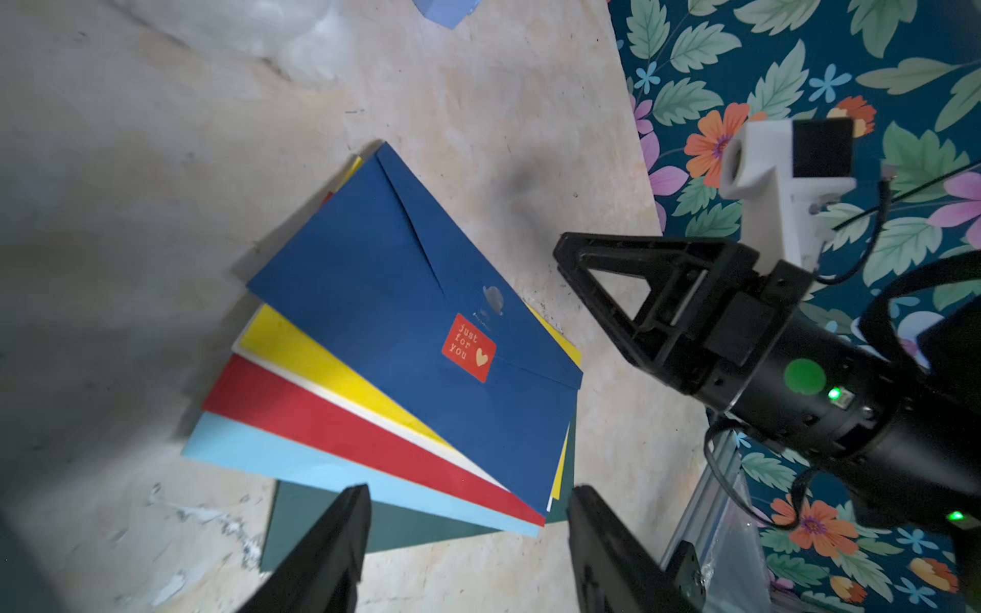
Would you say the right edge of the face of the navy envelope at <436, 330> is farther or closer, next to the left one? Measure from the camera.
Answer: Farther.
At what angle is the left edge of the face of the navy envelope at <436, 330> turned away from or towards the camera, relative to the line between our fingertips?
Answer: 40 deg towards the camera.
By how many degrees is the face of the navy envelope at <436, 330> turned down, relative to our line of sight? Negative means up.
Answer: -5
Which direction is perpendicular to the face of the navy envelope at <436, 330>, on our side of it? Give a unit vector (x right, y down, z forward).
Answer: (0.67, -0.13, -0.73)
